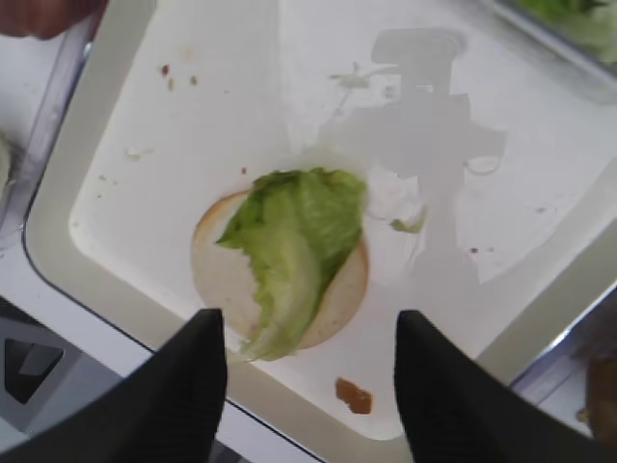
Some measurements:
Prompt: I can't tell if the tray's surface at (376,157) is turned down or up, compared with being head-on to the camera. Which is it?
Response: down

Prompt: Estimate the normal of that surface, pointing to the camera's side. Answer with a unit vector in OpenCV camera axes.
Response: [-0.21, 0.35, -0.91]

